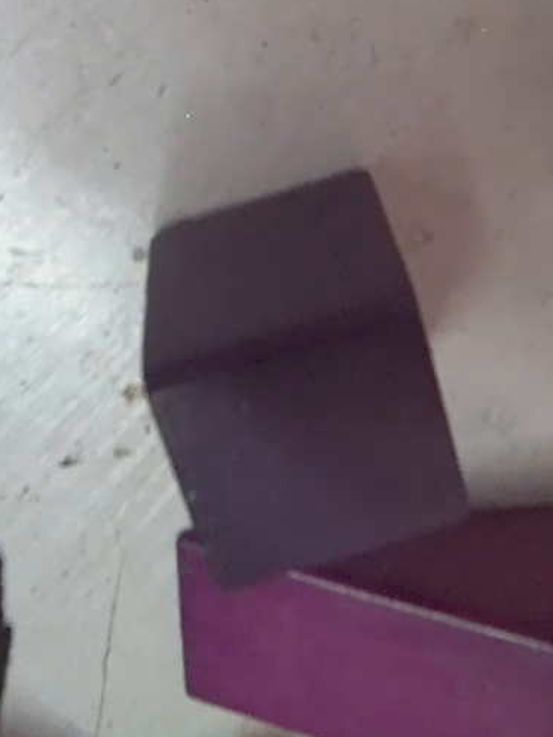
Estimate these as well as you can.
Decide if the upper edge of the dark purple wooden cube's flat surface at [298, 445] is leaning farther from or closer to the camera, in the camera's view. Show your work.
Normal (right, down, forward): x=0.08, y=0.58, z=-0.81
Result: closer to the camera
